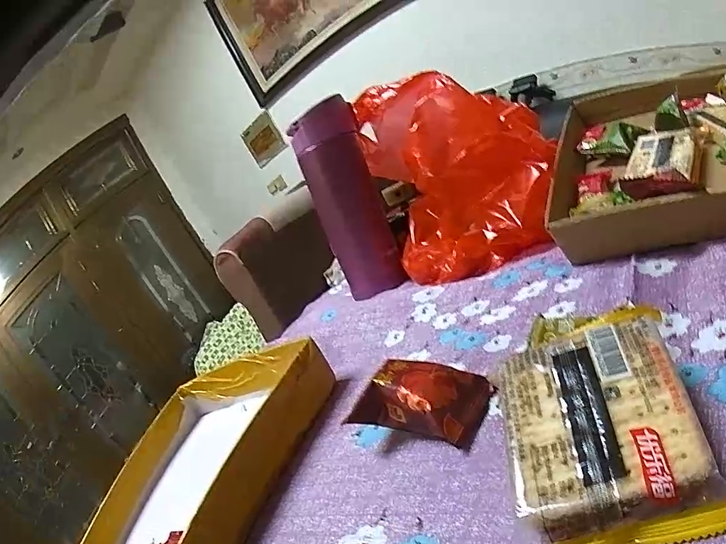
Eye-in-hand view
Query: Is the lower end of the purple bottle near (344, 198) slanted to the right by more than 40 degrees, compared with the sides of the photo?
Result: No
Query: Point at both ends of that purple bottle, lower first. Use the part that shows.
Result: (383, 292) and (308, 106)
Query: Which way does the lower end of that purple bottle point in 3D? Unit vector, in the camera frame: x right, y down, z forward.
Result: x=0.41, y=0.90, z=0.13
